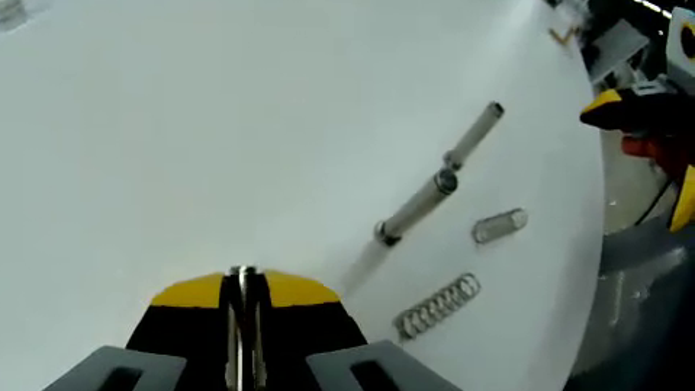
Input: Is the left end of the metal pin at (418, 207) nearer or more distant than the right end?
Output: More distant
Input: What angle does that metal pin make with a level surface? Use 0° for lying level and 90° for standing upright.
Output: 89 degrees
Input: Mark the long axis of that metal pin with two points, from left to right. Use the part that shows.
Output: (379, 240) and (454, 172)
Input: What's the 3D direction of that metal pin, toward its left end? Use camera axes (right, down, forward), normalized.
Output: x=-0.34, y=0.47, z=0.81
